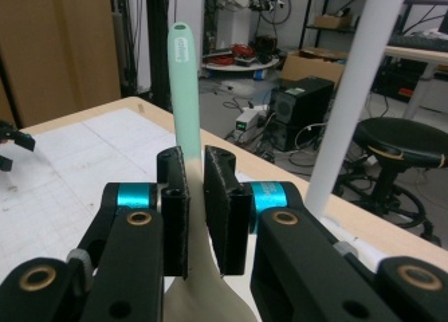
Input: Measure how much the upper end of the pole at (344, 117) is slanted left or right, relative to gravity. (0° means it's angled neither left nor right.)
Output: 1° left
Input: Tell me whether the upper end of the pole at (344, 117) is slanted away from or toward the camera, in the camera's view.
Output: Toward
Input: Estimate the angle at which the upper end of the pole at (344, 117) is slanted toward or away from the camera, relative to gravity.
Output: 3° toward
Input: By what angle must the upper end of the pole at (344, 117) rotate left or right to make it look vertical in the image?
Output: Turn it 18° left
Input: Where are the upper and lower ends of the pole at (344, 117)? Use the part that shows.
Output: (383, 0) and (312, 215)
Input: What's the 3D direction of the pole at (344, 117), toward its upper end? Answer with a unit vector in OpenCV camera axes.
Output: x=0.06, y=-0.81, z=-0.58
